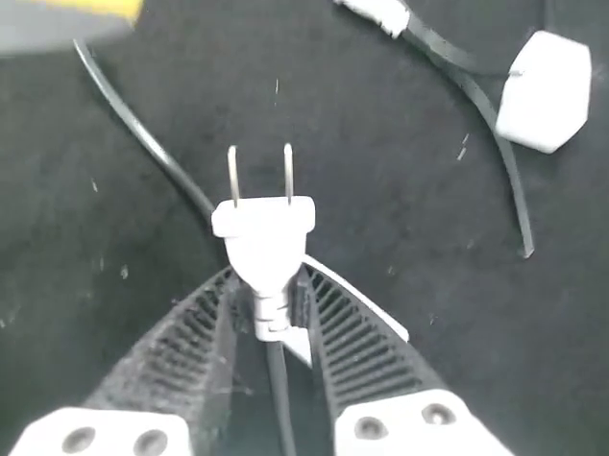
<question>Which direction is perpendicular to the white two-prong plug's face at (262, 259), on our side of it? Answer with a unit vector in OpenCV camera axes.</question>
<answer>(0.02, 0.35, -0.93)</answer>
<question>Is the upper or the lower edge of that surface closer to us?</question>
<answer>Upper</answer>
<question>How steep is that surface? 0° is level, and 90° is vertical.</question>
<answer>37°</answer>
